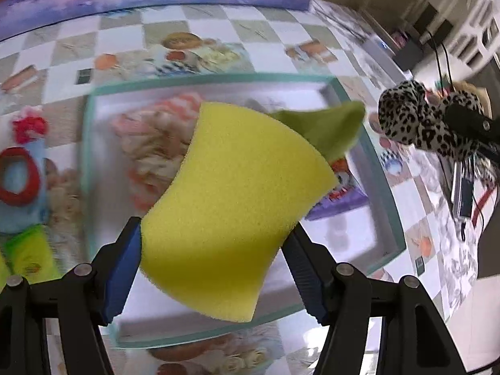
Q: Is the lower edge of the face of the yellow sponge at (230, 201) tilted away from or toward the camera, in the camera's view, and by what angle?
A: 3 degrees toward the camera
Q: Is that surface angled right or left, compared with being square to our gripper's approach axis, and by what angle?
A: 3 degrees left
